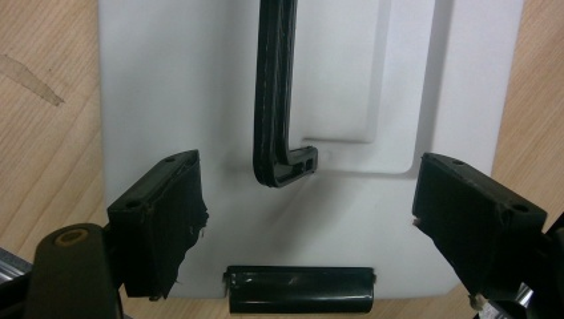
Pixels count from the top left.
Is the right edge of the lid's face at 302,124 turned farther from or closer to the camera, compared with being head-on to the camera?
farther
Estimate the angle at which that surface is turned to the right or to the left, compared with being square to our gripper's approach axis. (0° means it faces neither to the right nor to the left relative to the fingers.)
right by 7 degrees
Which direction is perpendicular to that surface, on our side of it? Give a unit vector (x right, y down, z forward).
(0.12, 0.13, -0.98)
